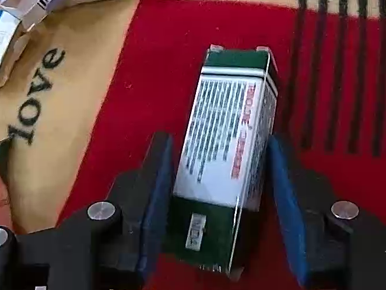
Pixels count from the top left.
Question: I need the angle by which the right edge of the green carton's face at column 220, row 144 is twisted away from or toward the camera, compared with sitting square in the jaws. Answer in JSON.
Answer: {"direction": "toward", "degrees": 17}

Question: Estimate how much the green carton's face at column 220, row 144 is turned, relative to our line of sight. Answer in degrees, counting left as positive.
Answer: 17

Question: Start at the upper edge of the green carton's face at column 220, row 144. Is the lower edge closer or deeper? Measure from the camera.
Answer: Closer.

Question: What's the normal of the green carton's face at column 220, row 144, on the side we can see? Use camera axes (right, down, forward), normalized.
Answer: x=-0.34, y=-0.29, z=-0.89

